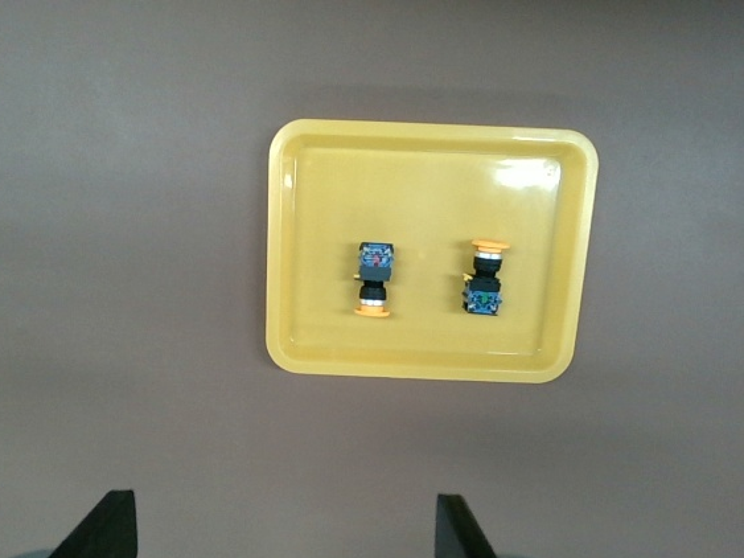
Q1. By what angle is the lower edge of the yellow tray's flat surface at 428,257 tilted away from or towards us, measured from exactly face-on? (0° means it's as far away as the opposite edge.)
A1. 4 deg away from us.

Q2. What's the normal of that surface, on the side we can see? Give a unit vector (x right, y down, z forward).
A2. (0.06, 0.11, -0.99)

